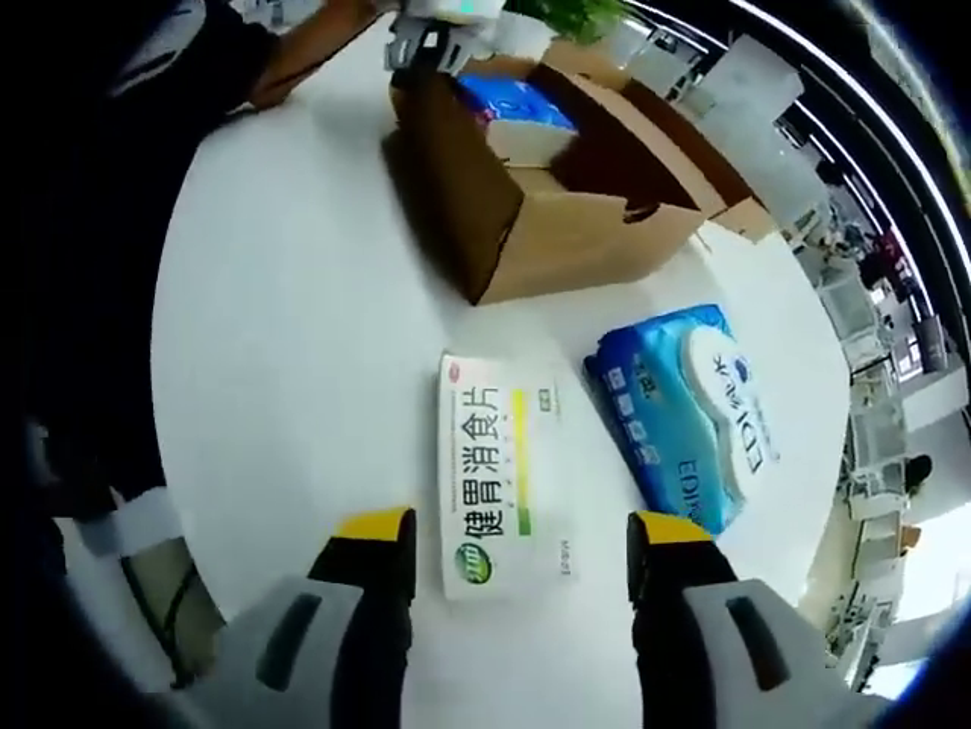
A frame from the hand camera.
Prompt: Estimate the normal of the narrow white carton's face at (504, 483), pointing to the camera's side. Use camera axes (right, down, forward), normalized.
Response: x=0.23, y=-0.37, z=-0.90

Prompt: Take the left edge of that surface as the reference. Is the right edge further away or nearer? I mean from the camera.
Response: further away

